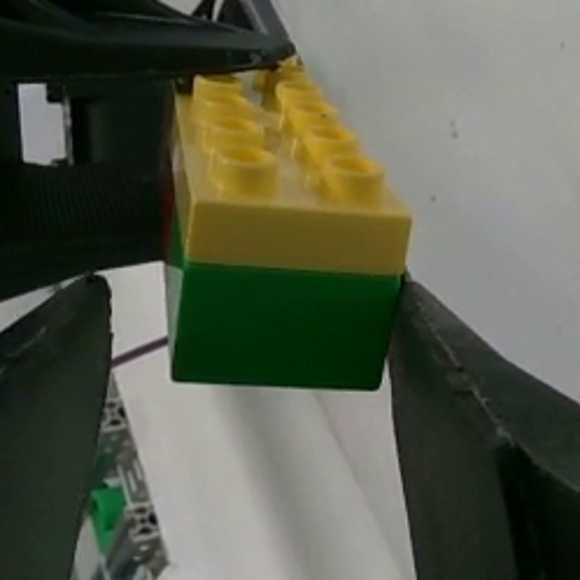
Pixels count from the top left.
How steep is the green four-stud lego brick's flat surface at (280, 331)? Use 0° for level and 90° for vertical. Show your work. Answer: Normal (right, down, forward): [0.07, 0.45, -0.89]
Up: [-0.88, 0.12, -0.46]
Result: 66 degrees
